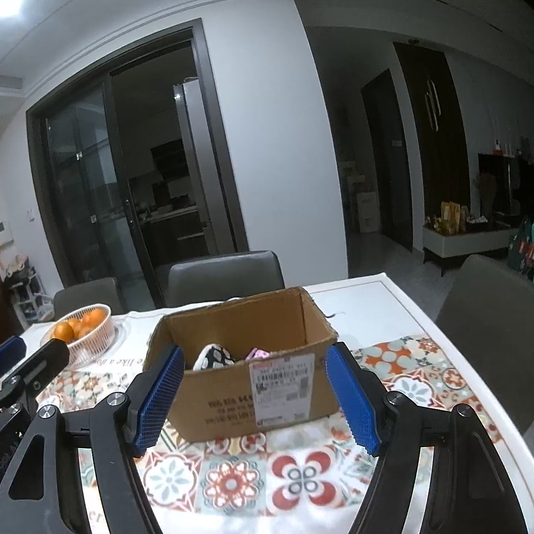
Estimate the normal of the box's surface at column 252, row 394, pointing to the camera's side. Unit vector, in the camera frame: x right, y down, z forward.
(0.16, 0.35, -0.92)
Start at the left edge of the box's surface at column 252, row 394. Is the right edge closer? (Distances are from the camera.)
no
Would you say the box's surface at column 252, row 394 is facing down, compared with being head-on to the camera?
yes
